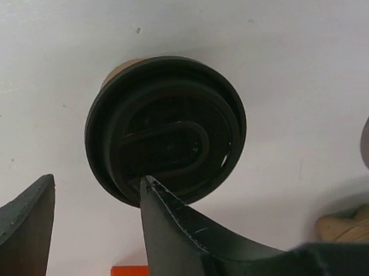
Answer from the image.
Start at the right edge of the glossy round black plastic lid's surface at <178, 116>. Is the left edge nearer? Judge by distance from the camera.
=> yes
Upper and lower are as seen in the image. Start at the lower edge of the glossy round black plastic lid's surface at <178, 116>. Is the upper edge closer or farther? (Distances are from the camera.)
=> closer
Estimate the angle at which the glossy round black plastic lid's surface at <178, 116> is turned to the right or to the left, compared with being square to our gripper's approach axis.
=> 2° right
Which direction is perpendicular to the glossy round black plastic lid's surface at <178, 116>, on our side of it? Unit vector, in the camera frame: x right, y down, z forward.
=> x=0.25, y=0.35, z=-0.90
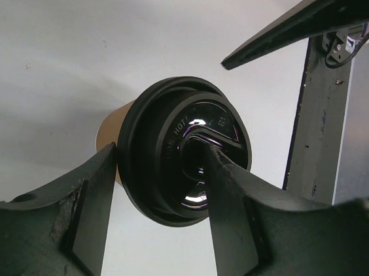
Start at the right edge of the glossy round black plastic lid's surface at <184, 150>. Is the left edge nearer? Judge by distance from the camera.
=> yes
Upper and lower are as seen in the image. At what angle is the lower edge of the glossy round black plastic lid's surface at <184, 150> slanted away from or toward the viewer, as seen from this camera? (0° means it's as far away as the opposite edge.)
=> 5° away
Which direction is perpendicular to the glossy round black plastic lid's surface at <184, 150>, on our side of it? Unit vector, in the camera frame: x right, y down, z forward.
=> x=0.63, y=0.02, z=-0.78
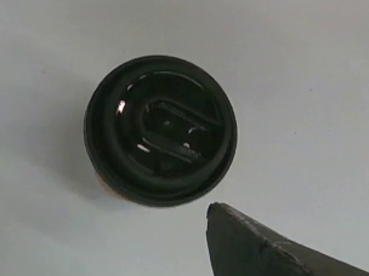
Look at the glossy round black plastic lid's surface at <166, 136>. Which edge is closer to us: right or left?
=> left
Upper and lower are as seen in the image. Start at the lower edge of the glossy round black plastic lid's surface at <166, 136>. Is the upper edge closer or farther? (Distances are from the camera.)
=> farther
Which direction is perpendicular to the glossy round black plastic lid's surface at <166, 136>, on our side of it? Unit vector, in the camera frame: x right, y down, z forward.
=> x=0.32, y=-0.23, z=-0.92
